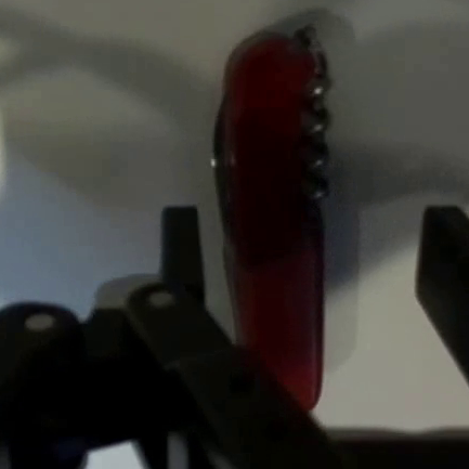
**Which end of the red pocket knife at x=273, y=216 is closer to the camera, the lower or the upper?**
The upper end

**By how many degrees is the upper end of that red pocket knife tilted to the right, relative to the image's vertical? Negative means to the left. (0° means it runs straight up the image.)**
-3

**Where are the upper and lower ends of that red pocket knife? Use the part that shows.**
x=263, y=30 and x=284, y=409

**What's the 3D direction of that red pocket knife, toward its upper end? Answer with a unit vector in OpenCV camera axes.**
[-0.06, -0.94, -0.35]

